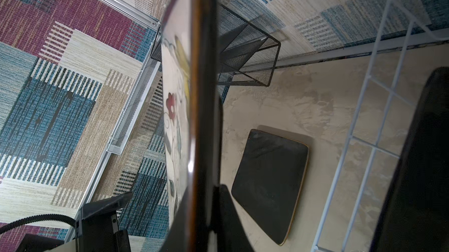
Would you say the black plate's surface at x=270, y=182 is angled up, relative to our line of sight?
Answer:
yes
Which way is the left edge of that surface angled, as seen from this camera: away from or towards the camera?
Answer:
away from the camera
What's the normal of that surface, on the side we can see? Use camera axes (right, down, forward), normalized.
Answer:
[-0.80, -0.29, -0.52]
